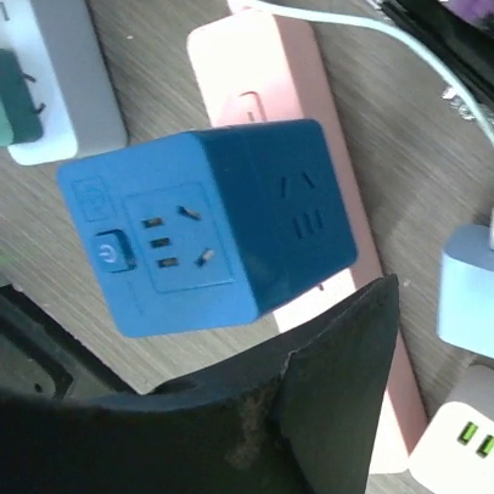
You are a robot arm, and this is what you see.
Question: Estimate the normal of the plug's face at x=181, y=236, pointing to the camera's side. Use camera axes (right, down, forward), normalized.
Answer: (-0.64, 0.27, -0.72)

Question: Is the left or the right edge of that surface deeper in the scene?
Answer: the left edge

